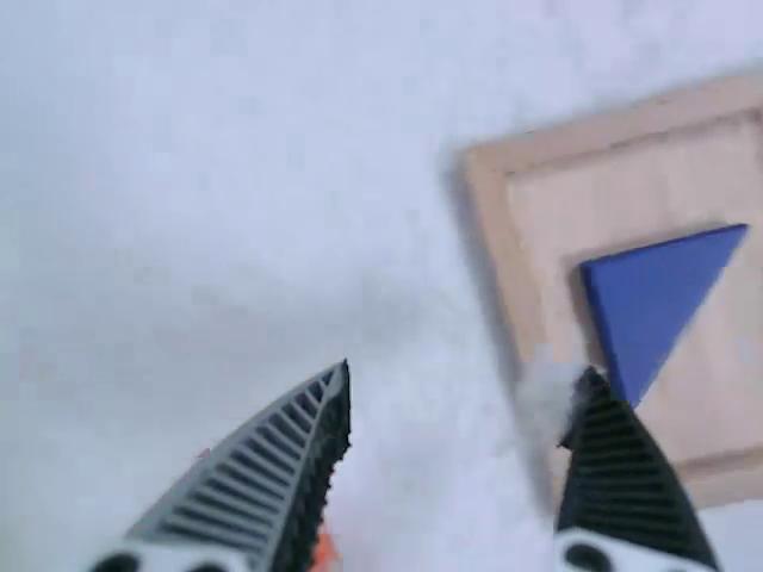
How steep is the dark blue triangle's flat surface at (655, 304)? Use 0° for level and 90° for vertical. 3°
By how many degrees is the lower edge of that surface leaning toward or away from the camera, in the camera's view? away by 9°
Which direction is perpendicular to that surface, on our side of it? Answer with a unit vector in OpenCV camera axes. x=-0.02, y=0.12, z=-0.99
